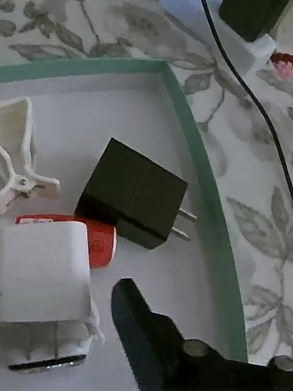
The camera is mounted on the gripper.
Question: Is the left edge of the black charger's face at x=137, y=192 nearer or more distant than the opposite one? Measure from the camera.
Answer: nearer

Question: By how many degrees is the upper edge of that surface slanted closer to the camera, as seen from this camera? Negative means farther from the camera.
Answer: -19

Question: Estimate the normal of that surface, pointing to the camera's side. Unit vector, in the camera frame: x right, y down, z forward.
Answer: (0.34, -0.30, -0.89)

